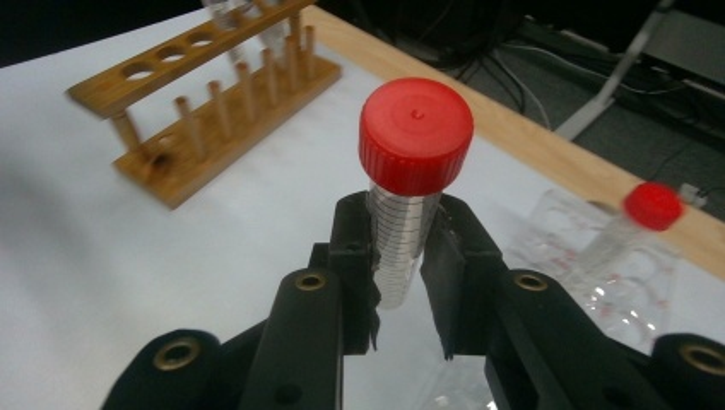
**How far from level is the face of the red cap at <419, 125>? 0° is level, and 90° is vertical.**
15°

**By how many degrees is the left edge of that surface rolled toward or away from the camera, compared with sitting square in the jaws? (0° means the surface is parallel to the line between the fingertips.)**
3° away

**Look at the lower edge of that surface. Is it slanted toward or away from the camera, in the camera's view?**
Toward

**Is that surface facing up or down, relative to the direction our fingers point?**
Up

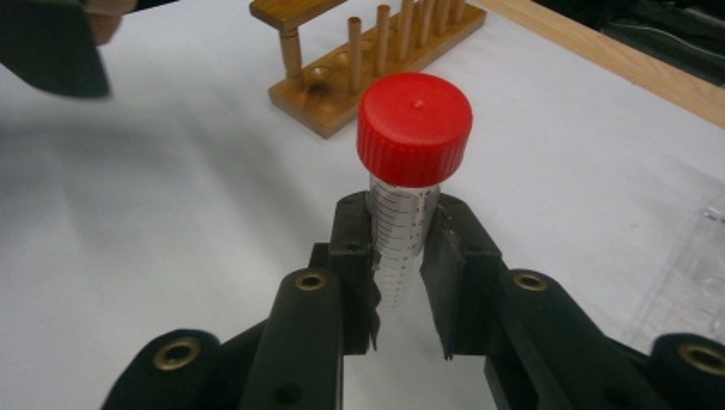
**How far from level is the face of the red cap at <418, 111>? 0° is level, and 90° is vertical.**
3°

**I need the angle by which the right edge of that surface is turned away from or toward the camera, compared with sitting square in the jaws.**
1° away

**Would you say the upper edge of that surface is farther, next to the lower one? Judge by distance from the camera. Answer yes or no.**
Yes

